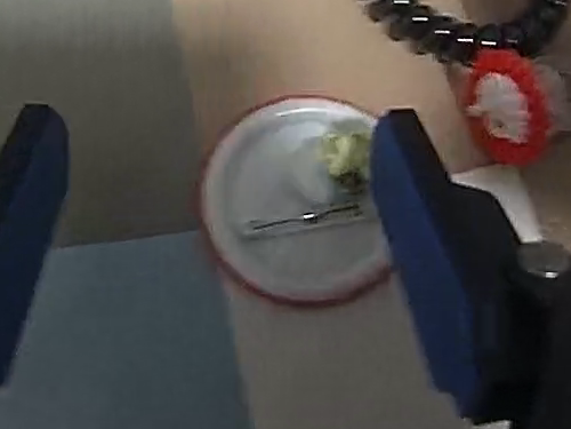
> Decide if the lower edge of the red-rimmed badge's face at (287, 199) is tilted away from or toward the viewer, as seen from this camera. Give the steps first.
Normal (right, down, forward): [0.12, -0.15, -0.98]
Result: toward
